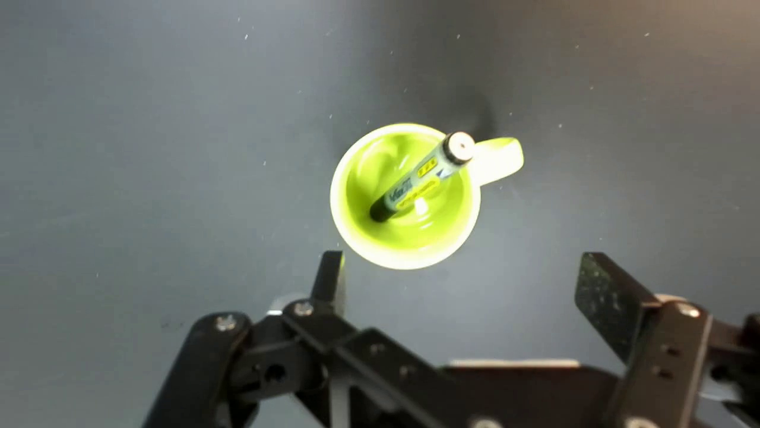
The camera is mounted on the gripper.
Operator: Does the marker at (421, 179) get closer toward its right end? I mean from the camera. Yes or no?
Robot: yes
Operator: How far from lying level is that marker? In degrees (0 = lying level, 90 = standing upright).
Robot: 52 degrees
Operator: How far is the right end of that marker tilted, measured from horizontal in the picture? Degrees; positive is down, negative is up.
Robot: -38
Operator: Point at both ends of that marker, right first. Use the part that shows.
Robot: (473, 139) and (371, 218)
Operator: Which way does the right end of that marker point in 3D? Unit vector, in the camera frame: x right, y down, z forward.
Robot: x=0.36, y=-0.27, z=-0.89
